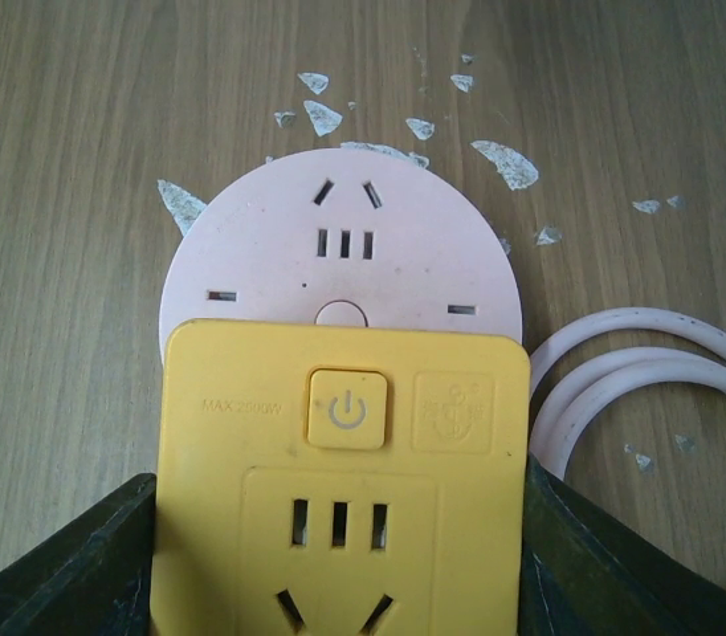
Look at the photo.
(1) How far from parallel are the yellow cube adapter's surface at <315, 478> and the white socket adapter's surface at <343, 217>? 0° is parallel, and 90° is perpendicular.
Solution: 2 degrees.
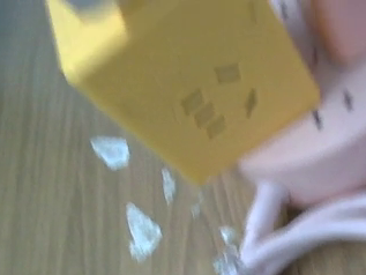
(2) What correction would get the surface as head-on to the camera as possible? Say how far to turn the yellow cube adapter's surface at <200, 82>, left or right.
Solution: Turn it left by 19 degrees.
